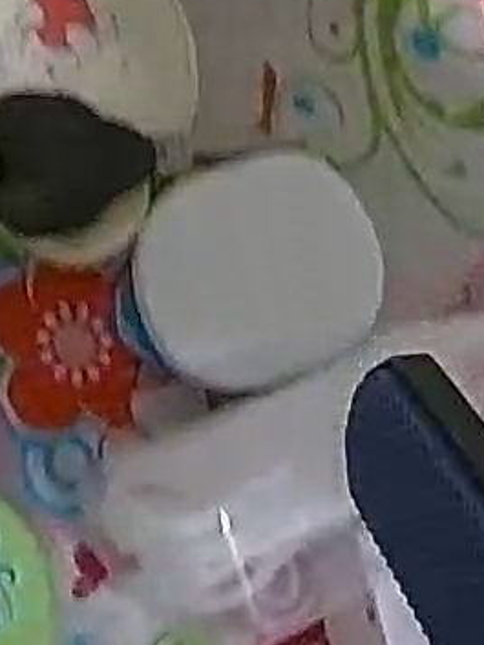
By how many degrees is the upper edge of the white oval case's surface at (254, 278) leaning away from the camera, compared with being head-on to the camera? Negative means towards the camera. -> 12
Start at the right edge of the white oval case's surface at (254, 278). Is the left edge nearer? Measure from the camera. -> yes
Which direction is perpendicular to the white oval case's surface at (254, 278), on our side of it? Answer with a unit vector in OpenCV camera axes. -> [0.34, -0.16, -0.93]
